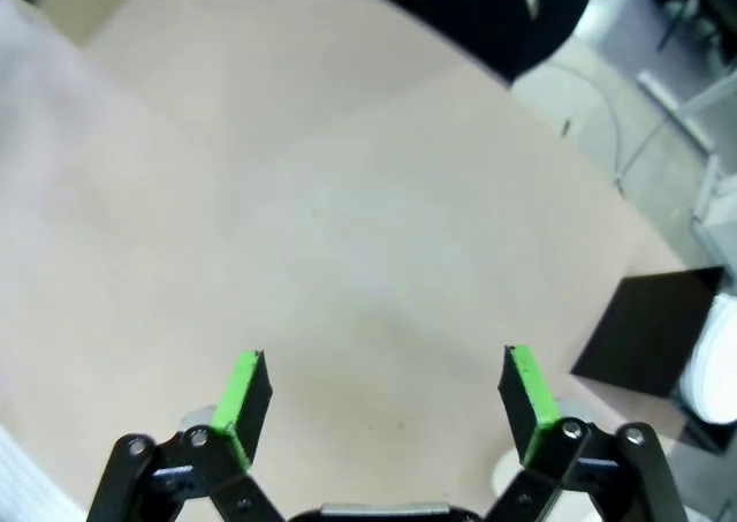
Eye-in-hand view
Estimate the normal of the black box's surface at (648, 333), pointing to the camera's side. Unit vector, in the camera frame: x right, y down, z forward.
[-0.82, -0.57, -0.04]

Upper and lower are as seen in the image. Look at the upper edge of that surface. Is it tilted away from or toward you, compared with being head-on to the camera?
Away from me.

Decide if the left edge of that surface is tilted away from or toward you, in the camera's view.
Away from me.

